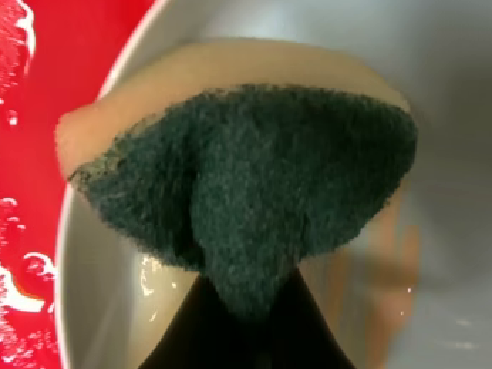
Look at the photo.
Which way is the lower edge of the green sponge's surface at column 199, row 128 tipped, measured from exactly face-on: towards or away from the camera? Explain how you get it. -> Normal (right, down, forward): [0.10, 0.36, -0.93]
Result: Away from the camera.
